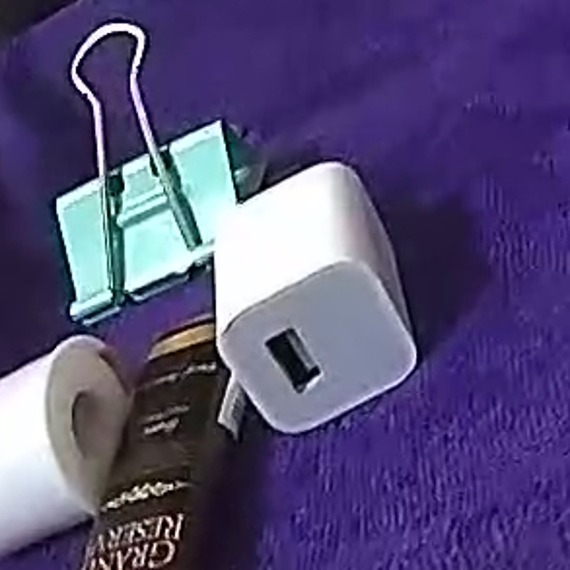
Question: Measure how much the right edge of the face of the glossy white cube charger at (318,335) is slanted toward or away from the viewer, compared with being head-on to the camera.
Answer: away from the viewer by 6°

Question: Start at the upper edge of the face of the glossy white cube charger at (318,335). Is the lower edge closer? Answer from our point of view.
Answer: no

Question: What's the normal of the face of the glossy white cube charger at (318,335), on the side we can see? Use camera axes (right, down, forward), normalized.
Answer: x=0.06, y=0.55, z=-0.83

